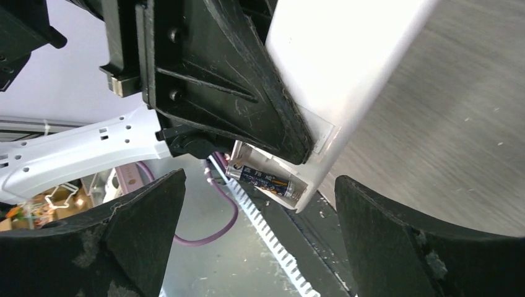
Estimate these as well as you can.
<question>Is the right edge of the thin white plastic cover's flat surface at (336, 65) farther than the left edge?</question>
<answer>no</answer>
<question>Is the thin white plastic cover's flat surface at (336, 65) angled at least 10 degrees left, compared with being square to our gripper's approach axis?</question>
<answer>yes</answer>
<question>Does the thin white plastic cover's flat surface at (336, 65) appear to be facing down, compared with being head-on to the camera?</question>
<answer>yes</answer>
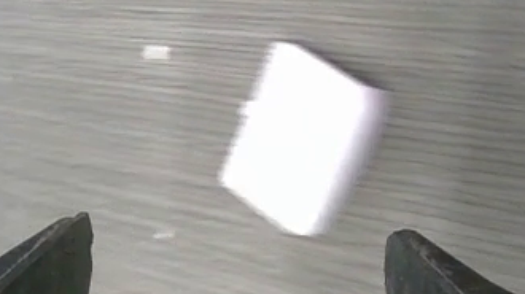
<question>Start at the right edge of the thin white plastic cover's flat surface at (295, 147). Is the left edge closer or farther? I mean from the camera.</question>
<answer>farther</answer>
